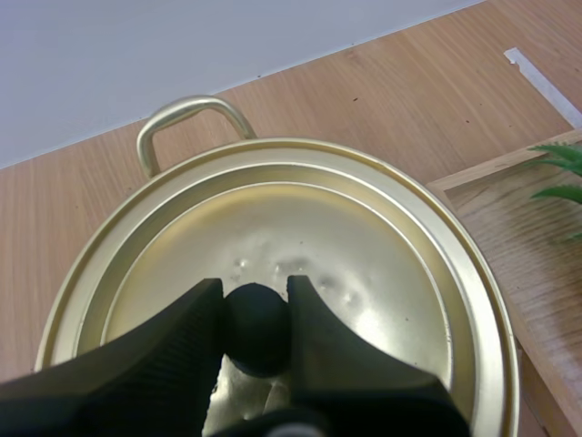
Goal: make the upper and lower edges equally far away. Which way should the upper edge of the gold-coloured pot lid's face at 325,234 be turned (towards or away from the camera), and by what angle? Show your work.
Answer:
Normal (right, down, forward): [-0.08, -0.39, -0.92]
Result: Turn it towards the camera by 20°.
